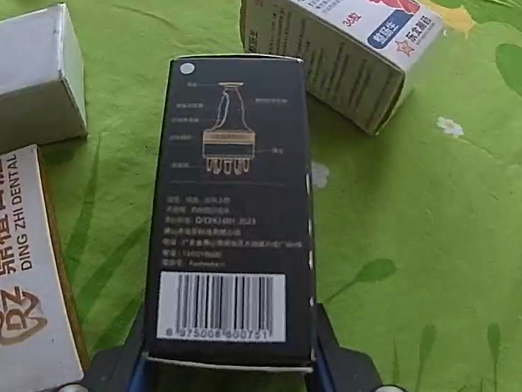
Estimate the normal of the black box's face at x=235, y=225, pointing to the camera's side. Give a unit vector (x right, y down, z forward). x=0.08, y=-0.41, z=-0.91
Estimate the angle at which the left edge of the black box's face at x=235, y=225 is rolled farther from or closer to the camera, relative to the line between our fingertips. 1 deg closer to the camera.
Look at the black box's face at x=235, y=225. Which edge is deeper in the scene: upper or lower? The upper edge.
